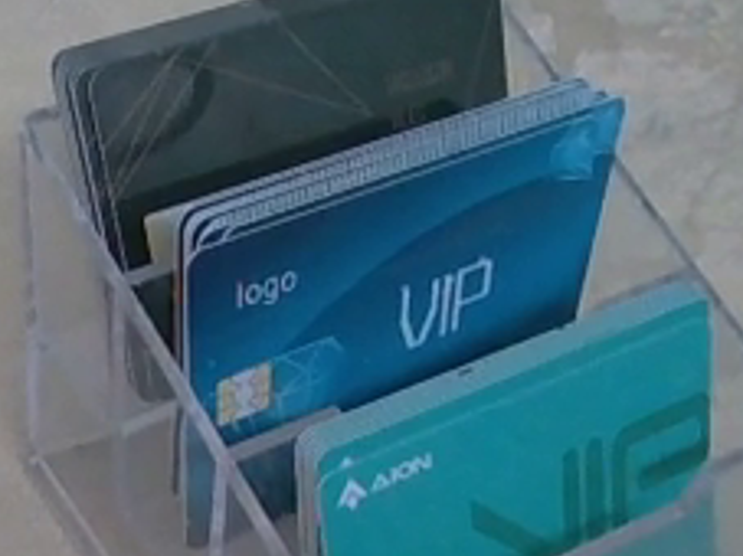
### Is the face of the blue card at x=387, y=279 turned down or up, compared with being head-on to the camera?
down

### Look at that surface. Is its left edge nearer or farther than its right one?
nearer

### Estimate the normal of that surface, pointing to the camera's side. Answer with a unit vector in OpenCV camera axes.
[0.68, 0.27, -0.68]

